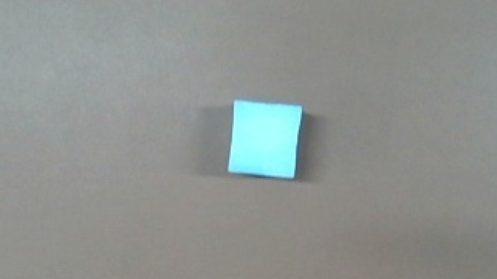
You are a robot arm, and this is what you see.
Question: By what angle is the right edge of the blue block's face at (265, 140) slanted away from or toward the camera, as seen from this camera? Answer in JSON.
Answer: {"direction": "away", "degrees": 2}

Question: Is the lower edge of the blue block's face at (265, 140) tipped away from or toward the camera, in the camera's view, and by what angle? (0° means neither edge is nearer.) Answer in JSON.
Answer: {"direction": "none", "degrees": 0}

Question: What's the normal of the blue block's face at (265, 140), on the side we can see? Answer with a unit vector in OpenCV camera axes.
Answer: [0.00, -0.01, -1.00]

